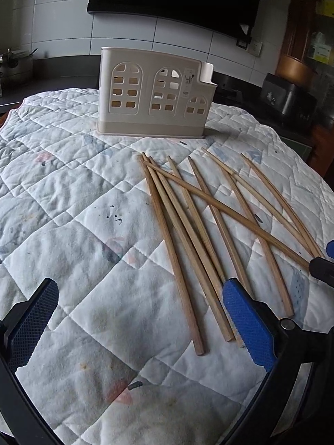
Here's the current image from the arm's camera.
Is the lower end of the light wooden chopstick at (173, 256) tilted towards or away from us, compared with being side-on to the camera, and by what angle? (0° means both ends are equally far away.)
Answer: towards us by 38 degrees
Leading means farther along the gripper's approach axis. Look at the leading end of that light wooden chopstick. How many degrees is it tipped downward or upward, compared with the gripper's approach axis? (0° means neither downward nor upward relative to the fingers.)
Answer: upward by 33 degrees
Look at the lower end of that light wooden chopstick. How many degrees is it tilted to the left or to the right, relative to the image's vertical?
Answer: to the right by 17 degrees
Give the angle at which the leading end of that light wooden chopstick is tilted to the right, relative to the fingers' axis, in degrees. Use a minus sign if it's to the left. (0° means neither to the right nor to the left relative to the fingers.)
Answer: -11
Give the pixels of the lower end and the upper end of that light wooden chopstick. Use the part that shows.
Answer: (200, 355) and (141, 157)
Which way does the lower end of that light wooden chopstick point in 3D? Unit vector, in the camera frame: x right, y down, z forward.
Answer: [0.24, 0.74, -0.62]
